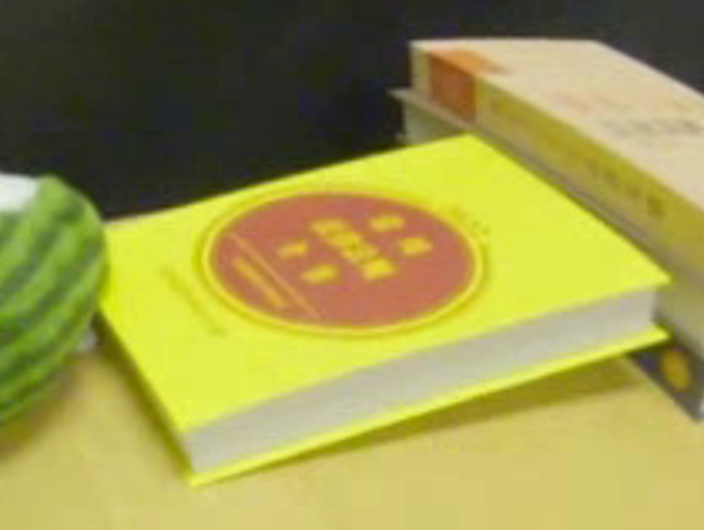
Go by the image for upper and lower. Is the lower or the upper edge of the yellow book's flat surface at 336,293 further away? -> the upper edge
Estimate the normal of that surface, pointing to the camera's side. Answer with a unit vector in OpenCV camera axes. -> x=-0.07, y=-0.82, z=-0.57
